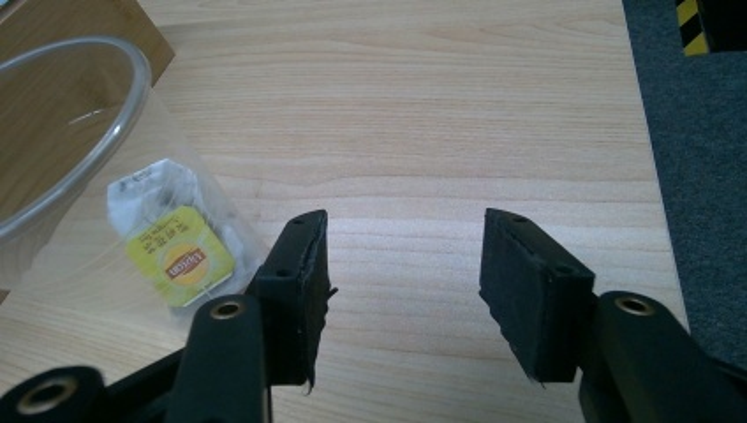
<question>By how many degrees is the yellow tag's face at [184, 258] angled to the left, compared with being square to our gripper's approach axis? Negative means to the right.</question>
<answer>-17</answer>
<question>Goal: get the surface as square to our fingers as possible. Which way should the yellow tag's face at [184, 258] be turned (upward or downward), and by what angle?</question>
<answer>turn it 14 deg down</answer>
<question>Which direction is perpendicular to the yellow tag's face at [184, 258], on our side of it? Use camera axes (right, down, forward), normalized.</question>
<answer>(0.29, 0.06, -0.96)</answer>
